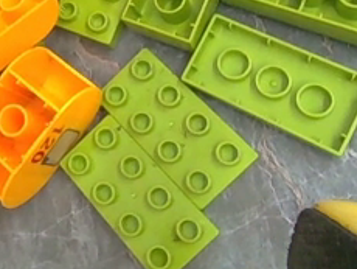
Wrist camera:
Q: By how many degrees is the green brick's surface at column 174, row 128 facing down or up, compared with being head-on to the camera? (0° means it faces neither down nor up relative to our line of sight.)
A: up by 6°
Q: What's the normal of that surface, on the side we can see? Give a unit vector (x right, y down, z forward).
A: (-0.15, -0.09, -0.98)
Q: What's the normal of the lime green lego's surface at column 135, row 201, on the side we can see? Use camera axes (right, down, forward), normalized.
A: (-0.12, -0.12, -0.99)
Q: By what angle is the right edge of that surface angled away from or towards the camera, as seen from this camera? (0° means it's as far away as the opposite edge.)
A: towards the camera by 11°
